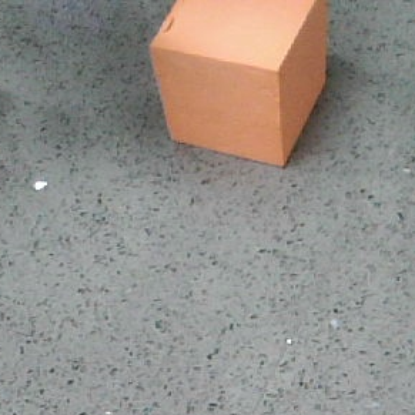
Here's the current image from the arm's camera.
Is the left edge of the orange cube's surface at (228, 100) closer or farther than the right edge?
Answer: farther
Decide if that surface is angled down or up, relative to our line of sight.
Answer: down
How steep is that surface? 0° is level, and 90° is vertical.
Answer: 90°
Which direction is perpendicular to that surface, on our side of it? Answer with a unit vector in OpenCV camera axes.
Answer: (-0.39, 0.76, -0.52)
